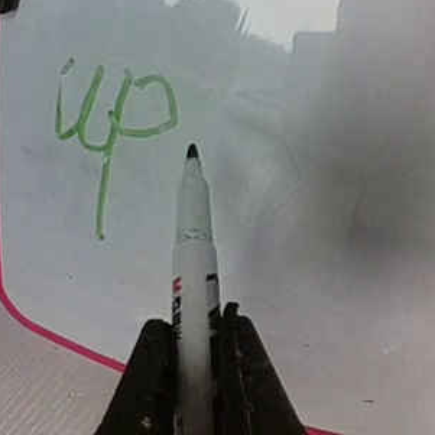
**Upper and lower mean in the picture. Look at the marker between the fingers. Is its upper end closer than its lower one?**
No.

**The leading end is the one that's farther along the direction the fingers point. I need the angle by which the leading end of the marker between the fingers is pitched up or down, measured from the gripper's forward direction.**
Up by 3 degrees.

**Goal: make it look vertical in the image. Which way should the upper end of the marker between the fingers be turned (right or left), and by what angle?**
Turn it right by 1 degree.

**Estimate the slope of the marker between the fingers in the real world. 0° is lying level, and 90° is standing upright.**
24 degrees.

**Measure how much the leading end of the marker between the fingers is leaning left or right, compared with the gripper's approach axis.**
Left by 1 degree.

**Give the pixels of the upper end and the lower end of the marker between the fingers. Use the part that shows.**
(192, 145) and (198, 434)

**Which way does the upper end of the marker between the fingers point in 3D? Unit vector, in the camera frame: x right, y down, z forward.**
x=-0.05, y=-0.70, z=0.71

